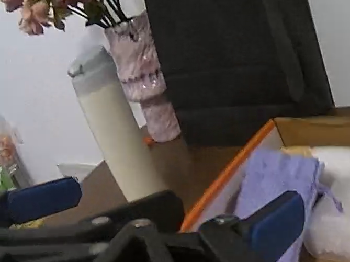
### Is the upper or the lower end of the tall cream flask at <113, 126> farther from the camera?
the lower end

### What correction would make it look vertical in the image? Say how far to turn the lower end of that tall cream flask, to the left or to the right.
turn it to the left by 22 deg

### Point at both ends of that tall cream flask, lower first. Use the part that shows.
<146, 199> and <87, 51>

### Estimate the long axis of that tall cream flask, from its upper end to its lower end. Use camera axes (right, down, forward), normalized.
x=0.35, y=0.87, z=0.34

